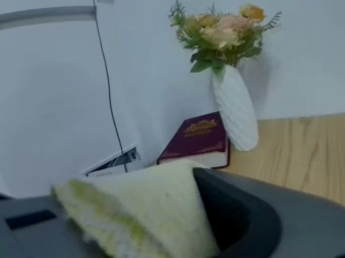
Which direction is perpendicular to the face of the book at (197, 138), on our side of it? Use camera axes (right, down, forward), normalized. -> [-0.37, -0.87, -0.33]
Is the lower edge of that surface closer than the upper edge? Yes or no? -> yes
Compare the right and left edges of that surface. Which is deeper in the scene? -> left
